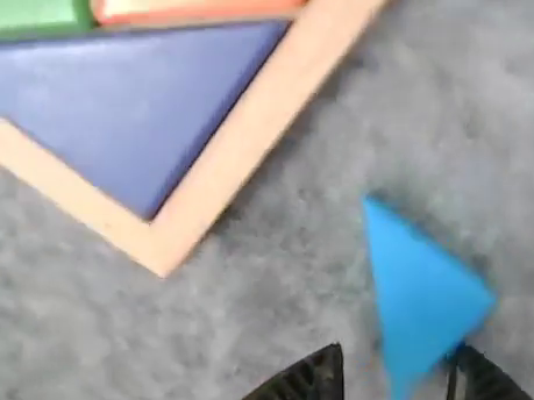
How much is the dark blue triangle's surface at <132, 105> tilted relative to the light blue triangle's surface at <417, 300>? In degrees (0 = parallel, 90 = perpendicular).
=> 9 degrees
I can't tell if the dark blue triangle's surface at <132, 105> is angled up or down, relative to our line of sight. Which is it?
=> down
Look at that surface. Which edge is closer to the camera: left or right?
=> the right edge
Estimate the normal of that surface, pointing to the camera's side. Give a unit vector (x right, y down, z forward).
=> x=-0.25, y=0.36, z=-0.90
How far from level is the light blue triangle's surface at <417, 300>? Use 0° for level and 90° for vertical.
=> 5 degrees
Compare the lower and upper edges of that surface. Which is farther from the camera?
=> the lower edge
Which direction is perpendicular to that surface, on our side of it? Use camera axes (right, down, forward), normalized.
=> x=-0.27, y=0.21, z=-0.94
